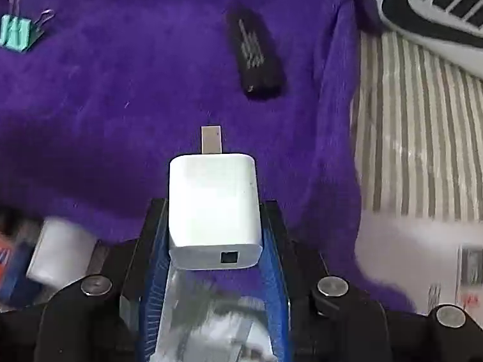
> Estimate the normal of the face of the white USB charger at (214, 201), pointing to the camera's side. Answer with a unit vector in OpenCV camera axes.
[0.03, -0.40, -0.92]
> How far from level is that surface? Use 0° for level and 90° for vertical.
7°
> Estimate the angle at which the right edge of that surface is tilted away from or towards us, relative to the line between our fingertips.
towards us by 2°
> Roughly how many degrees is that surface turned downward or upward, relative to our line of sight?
upward by 20°
